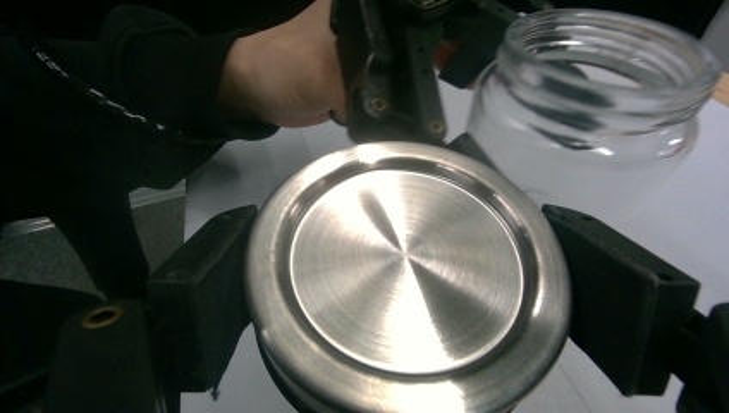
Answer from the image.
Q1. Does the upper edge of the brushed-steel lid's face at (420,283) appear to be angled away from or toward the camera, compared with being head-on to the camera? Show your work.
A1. Normal (right, down, forward): x=-0.01, y=-0.53, z=-0.85
Result: Away from the camera

